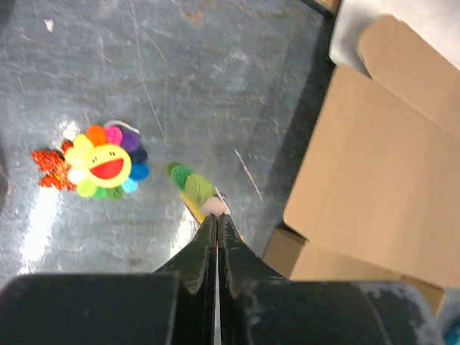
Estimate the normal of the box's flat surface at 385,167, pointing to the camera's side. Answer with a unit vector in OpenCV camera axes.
(0.38, 0.15, -0.91)
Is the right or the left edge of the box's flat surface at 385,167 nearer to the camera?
left
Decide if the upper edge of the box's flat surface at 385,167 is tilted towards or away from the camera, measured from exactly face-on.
towards
